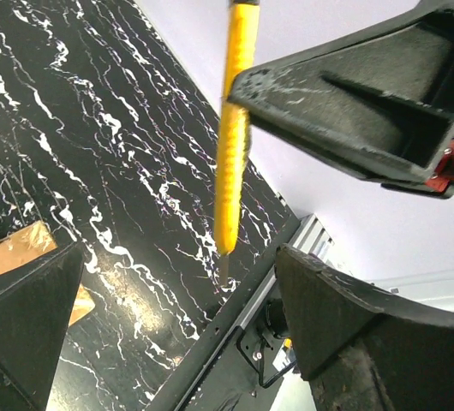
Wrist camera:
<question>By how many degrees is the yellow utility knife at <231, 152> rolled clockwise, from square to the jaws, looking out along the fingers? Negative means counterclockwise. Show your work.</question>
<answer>Ends: upper <242, 0>; lower <221, 285>
Axis, lower to upper (right, down, forward): (0.07, -0.98, -0.17)
Fingers: (-0.08, -0.76, 0.65)
Result: 2</answer>
